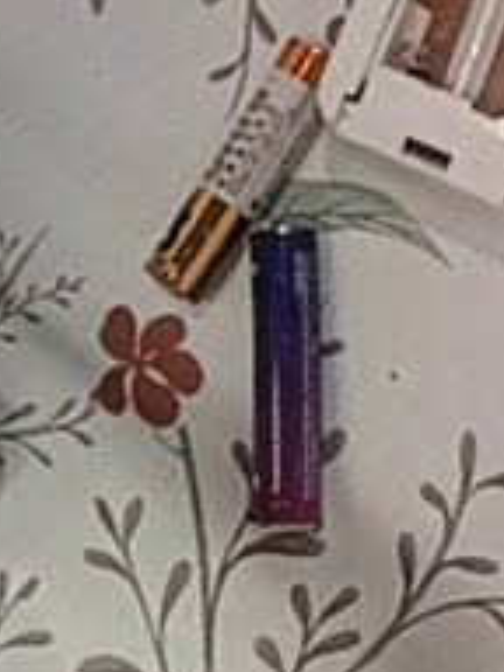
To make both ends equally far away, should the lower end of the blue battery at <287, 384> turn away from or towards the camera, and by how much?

turn it away from the camera by 2°

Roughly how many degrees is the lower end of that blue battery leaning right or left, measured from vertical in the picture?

right by 1°

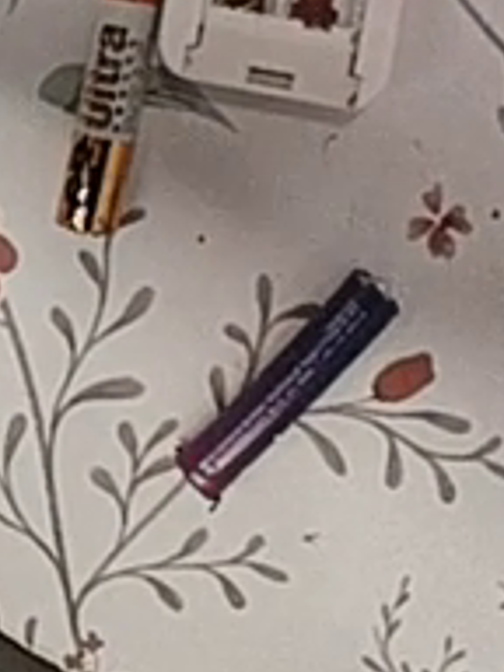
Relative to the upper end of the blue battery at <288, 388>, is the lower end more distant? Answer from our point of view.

yes

